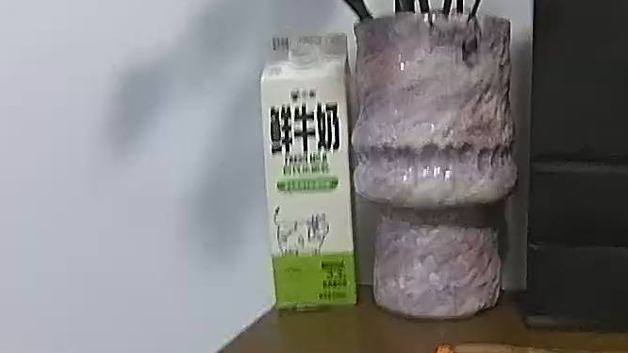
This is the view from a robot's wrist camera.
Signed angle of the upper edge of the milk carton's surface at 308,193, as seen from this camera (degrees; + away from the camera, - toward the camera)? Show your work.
Normal (right, down, forward): (-0.14, 0.12, -0.98)
Result: -8
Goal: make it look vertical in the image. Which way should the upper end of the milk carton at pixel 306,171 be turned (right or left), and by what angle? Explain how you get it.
Ends: upper 302,35; lower 316,308
Result: turn it 3 degrees right
